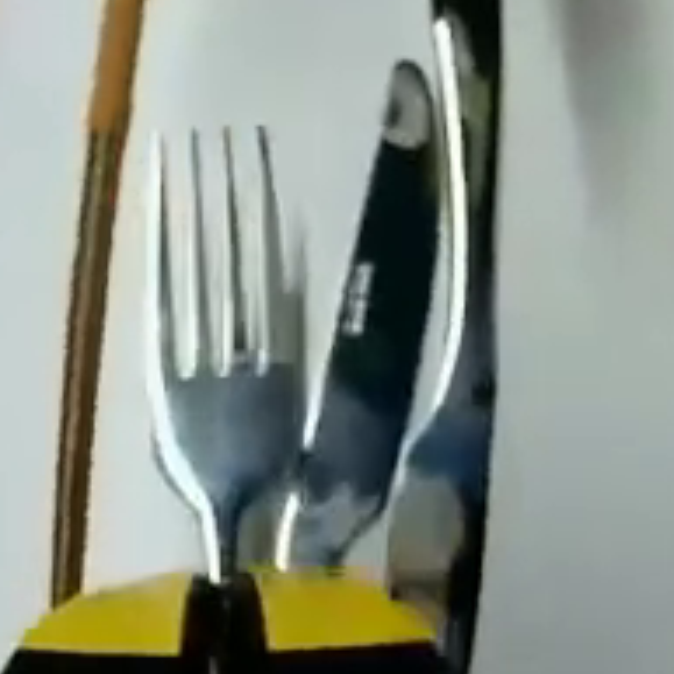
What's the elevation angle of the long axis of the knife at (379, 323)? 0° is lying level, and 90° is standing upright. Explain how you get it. Ends: upper (419, 65); lower (321, 577)
Axis, lower to upper (right, down, forward): x=0.20, y=-0.95, z=0.25
Up: x=0.02, y=-0.23, z=-0.97
Result: 1 degree
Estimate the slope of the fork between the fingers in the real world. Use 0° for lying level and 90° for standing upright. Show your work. Ends: lower (237, 580); upper (211, 130)
Axis, upper to lower (right, down, forward): x=0.13, y=0.89, z=-0.43
Up: x=0.02, y=-0.23, z=-0.97
Result: 13 degrees
